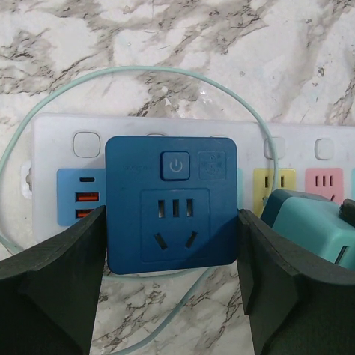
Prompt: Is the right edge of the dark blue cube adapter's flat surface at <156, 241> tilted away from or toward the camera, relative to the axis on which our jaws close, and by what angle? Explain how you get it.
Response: Normal (right, down, forward): [0.19, 0.02, -0.98]
Line between the fingertips: [1.00, 0.00, -0.03]
Result: Away by 13°

